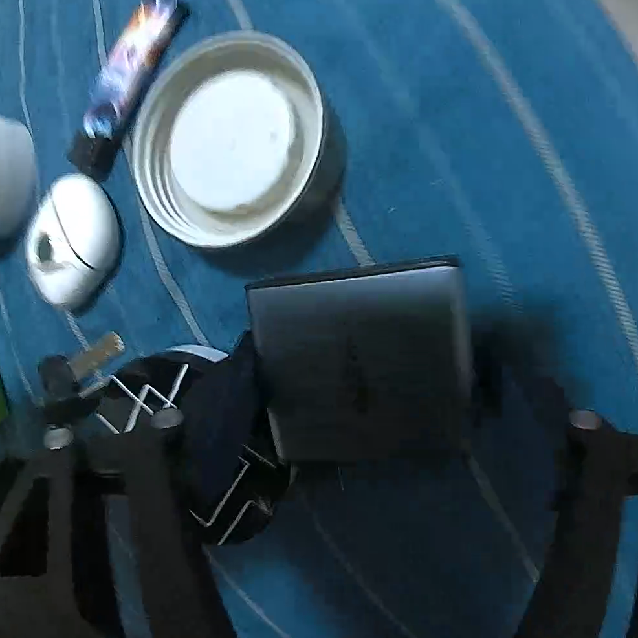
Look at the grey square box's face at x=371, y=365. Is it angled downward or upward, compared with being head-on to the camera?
down

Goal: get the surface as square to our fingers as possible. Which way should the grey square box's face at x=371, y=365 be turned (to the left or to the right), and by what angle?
turn it 5° right

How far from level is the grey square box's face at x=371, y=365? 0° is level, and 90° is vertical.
4°

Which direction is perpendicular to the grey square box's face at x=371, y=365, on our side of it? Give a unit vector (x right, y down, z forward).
x=-0.22, y=0.17, z=-0.96

